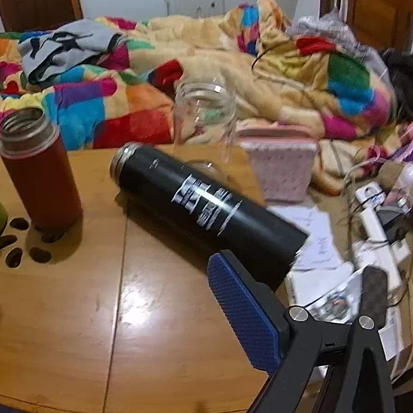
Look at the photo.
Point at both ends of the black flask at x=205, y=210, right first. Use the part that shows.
x=293, y=264 and x=114, y=157
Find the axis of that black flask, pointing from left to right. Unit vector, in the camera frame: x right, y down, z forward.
(0.82, 0.47, -0.33)
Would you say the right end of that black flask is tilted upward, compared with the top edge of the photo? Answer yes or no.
No.
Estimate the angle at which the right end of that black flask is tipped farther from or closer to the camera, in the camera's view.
22° closer to the camera.
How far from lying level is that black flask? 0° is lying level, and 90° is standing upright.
2°.
